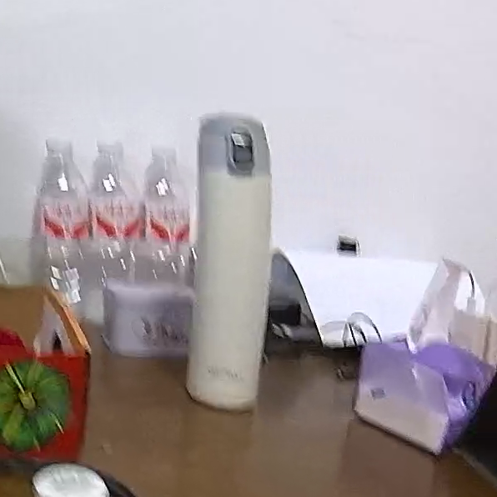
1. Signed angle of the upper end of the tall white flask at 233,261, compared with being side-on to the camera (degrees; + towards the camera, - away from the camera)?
6
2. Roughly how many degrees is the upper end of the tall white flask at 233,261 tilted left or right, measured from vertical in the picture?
right by 3 degrees
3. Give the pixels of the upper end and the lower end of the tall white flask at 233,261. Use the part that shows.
233,115 and 218,408
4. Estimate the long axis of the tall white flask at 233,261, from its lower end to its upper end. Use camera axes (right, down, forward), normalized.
x=0.10, y=-0.99, z=-0.07
